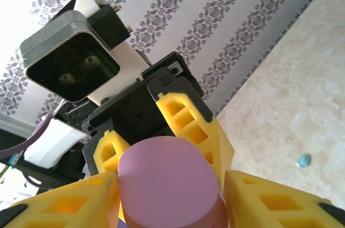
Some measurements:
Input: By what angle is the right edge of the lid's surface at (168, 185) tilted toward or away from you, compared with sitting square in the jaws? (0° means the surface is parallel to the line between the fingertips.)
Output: 2 degrees toward
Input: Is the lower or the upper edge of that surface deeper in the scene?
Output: Upper
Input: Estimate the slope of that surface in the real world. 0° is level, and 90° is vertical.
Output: 52 degrees
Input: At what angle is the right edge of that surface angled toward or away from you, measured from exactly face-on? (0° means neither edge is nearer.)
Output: 4 degrees toward
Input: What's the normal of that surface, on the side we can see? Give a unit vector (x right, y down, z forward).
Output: x=-0.04, y=-0.78, z=-0.63
